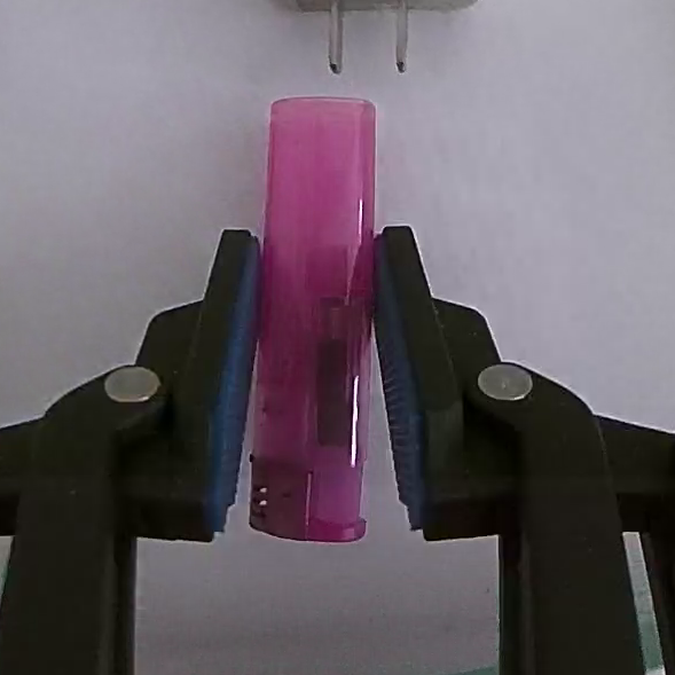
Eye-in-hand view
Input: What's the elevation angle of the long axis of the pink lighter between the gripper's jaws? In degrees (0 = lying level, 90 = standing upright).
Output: 3°
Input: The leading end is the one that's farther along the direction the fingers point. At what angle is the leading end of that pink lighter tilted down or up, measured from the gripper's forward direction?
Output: 56° up
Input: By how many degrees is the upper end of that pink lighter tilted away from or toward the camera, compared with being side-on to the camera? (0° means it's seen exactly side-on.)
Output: 2° toward
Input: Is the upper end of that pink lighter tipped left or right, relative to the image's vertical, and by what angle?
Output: 4° right
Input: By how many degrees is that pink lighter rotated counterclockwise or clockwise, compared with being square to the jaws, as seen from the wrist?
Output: 5° clockwise
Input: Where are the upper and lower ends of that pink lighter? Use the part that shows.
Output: (330,97) and (297,541)
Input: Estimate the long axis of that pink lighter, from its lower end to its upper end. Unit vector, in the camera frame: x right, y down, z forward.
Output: (0.07, -1.00, -0.05)
